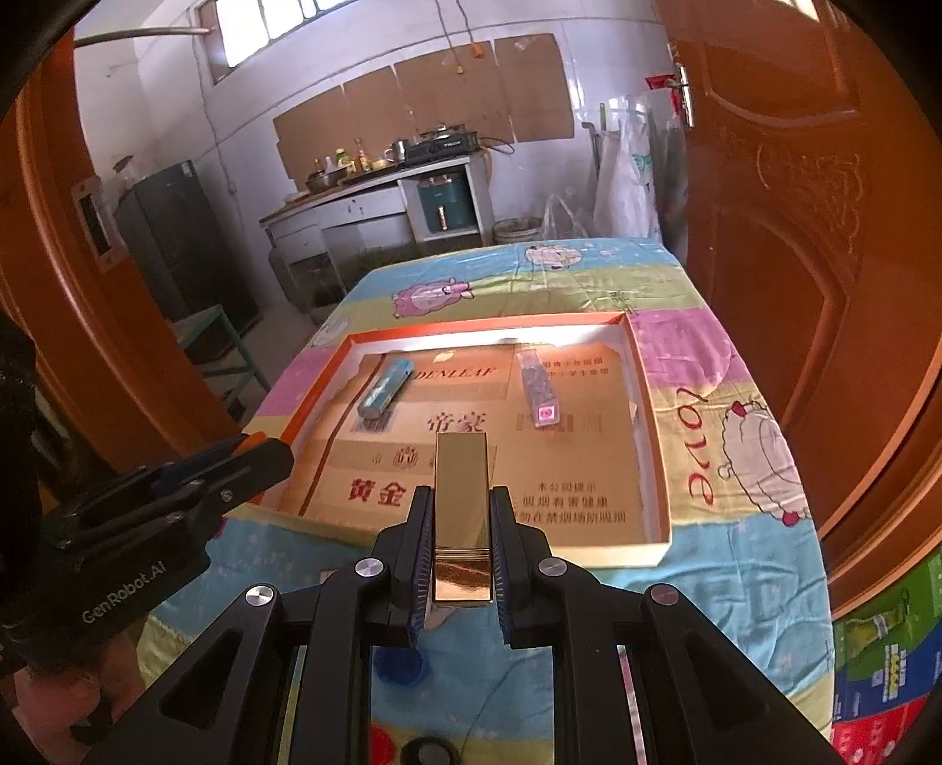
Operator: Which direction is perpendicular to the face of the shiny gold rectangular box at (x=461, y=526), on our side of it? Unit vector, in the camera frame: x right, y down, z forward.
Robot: x=-0.10, y=-0.58, z=-0.81
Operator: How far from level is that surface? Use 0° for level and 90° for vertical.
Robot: 15 degrees
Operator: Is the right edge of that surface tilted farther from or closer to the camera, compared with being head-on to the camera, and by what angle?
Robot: Closer by 7 degrees
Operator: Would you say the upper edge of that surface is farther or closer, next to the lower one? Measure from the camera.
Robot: Farther
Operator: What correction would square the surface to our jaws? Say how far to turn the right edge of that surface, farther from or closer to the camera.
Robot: Turn it farther from the camera by 7 degrees
